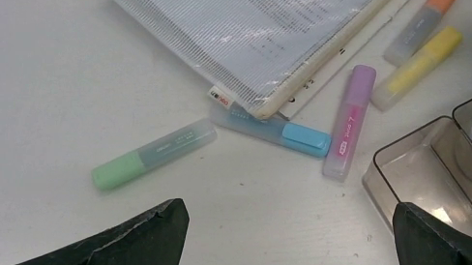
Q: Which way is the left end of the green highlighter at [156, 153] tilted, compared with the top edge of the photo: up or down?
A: down
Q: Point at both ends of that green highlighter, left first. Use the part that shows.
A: [94, 183] and [213, 126]
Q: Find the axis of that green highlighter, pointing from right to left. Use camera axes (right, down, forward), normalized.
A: [-0.88, 0.44, -0.19]
